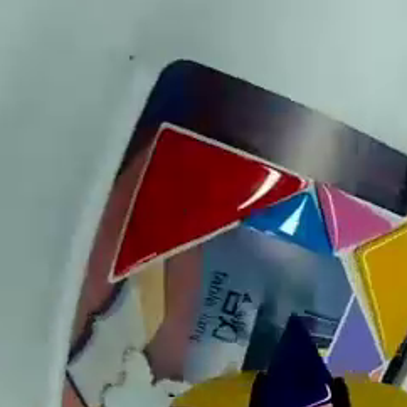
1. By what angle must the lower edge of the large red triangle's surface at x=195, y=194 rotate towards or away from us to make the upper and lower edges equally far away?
Turn it 2° towards us
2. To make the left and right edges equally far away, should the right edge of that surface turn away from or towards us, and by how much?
Turn it 1° away from us
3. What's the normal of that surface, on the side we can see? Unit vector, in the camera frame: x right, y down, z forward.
x=0.00, y=0.05, z=-1.00
